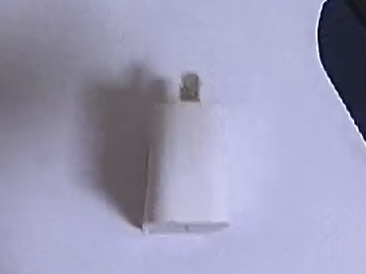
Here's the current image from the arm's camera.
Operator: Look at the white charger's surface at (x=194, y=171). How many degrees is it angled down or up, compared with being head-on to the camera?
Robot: up by 9 degrees
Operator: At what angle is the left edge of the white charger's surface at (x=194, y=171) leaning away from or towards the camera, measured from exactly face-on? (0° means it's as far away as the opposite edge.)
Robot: 0 degrees
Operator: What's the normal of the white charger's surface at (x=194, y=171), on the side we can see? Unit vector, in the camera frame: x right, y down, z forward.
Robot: (-0.01, -0.21, -0.98)
